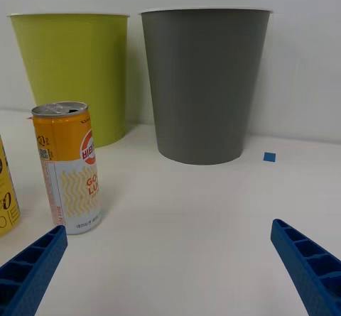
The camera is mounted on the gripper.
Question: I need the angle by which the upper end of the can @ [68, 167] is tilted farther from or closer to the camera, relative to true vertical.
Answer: 0 degrees

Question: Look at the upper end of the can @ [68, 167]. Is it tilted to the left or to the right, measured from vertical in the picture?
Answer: left

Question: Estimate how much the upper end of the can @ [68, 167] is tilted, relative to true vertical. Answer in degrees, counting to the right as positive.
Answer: -1

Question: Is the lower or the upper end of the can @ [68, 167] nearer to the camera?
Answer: upper

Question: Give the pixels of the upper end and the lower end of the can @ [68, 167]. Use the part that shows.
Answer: [56, 102] and [81, 232]

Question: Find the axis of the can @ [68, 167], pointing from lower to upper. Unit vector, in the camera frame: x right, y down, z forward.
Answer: (-0.02, -0.91, -0.42)

